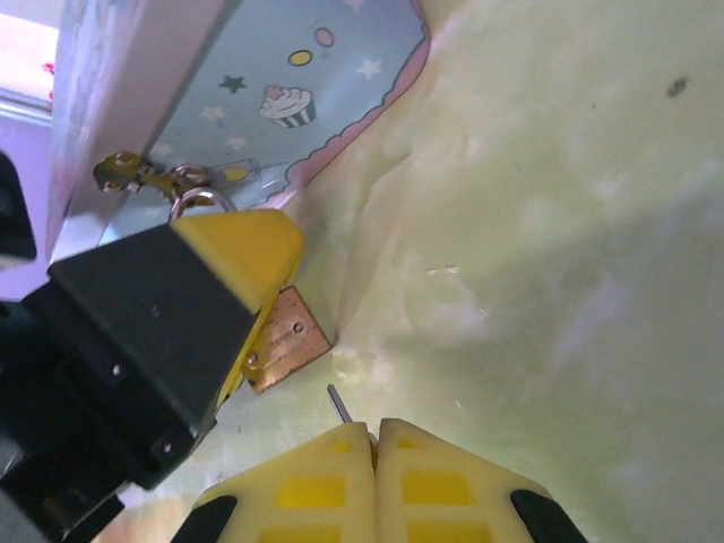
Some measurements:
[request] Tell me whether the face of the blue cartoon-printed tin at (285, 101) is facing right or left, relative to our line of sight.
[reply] Right
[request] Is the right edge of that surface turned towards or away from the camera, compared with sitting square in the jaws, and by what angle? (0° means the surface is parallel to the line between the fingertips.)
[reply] 10 degrees away
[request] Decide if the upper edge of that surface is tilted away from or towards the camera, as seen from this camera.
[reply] Towards
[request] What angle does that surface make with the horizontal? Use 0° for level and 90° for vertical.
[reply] 89 degrees
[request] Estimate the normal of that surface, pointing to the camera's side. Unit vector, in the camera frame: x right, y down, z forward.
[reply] [0.19, 0.94, -0.30]
